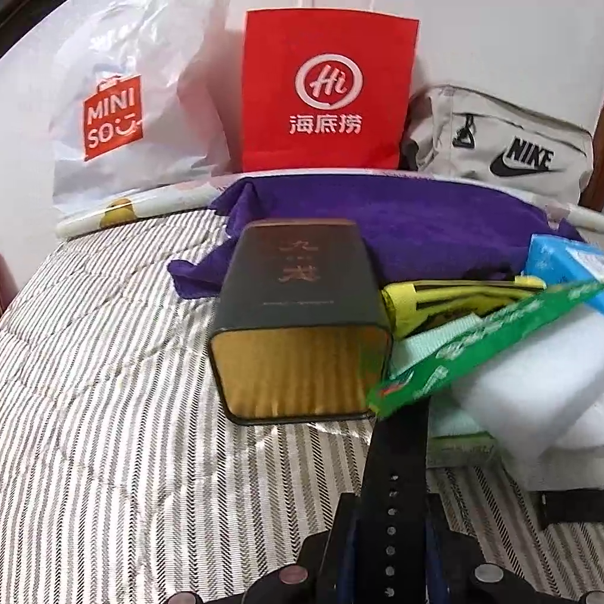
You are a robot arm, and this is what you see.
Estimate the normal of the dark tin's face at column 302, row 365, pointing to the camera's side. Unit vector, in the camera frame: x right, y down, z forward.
[0.05, 0.55, -0.83]
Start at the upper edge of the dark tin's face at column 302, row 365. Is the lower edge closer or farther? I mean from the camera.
Farther.
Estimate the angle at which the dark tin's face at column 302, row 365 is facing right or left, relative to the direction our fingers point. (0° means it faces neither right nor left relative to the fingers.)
15 degrees right.
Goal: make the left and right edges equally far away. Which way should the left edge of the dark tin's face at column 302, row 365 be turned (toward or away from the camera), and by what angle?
Turn it 5 degrees away from the camera.
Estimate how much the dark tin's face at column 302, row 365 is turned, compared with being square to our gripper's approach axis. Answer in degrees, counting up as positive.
-37
